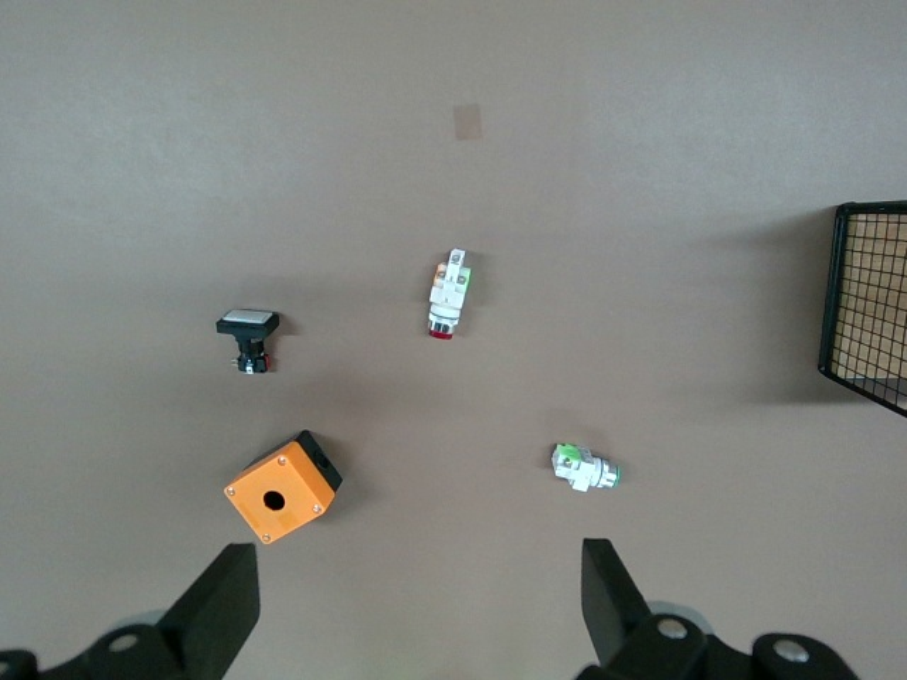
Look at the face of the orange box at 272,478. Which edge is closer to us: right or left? the right edge
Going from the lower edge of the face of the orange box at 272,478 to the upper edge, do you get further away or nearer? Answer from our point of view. nearer
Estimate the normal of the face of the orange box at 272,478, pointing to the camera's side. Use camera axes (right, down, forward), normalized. [-0.10, 0.20, -0.98]
